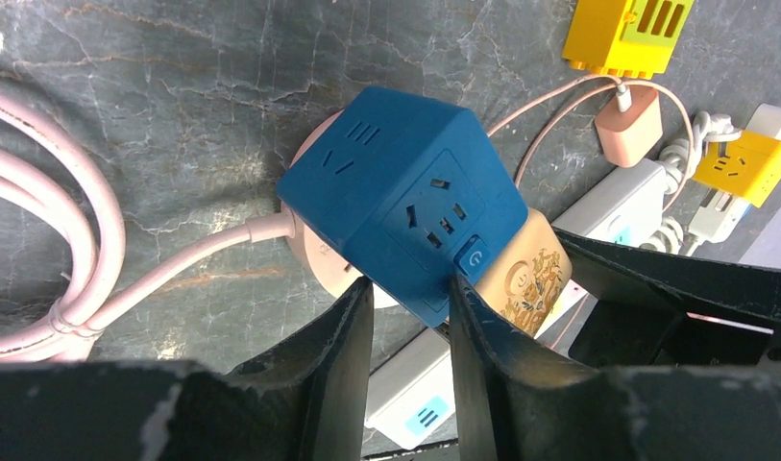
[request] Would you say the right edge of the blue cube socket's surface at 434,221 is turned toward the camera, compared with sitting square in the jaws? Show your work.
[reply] Normal (right, down, forward): [0.44, 0.38, -0.81]
Line between the fingertips: [1.00, -0.01, -0.05]
Result: no
